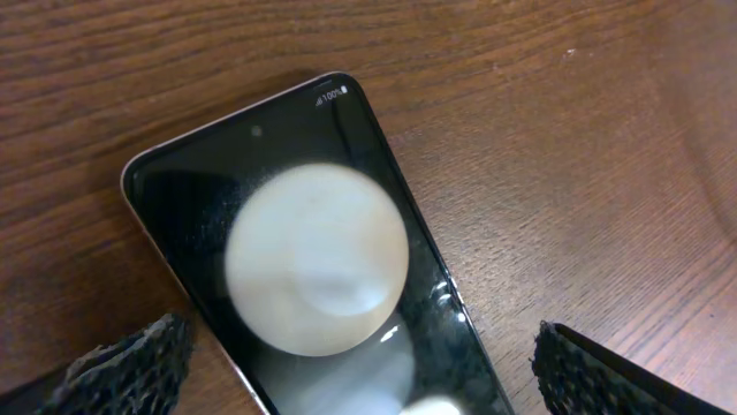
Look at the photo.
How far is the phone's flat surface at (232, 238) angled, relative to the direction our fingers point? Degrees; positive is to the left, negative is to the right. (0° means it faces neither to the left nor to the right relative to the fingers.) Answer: -27
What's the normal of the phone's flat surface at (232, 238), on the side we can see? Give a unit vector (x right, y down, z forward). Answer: x=0.42, y=-0.01, z=-0.91
